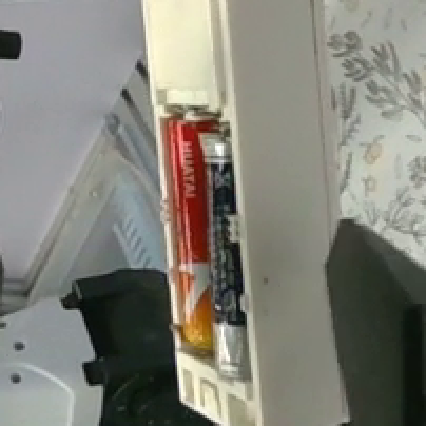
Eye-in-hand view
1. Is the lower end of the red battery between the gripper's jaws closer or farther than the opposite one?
Farther.
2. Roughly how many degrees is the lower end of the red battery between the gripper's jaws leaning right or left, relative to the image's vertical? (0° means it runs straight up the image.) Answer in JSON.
{"direction": "right", "degrees": 2}
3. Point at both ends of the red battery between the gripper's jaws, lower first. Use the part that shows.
column 195, row 353 and column 185, row 115
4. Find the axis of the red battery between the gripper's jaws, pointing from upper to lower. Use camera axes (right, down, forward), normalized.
(0.04, 0.98, 0.19)
